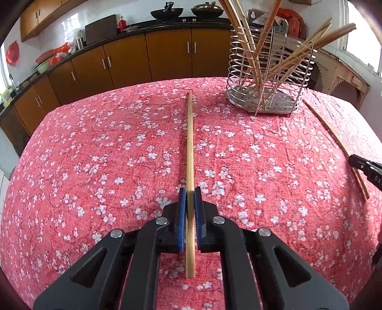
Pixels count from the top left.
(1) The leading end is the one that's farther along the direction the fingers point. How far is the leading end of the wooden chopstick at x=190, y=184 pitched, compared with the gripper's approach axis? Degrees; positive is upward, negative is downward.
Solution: 36
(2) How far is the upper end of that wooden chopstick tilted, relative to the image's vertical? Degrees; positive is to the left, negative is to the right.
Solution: 0
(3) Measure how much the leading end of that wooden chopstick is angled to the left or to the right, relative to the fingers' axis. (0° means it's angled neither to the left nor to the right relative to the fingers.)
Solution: 0 degrees
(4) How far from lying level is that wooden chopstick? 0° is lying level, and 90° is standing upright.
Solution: 0 degrees
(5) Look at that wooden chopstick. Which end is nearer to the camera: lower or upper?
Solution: the lower end
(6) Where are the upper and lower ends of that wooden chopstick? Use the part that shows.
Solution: x=190, y=90 and x=190, y=277
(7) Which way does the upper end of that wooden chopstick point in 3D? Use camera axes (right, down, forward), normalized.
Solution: (0.00, -0.78, 0.62)
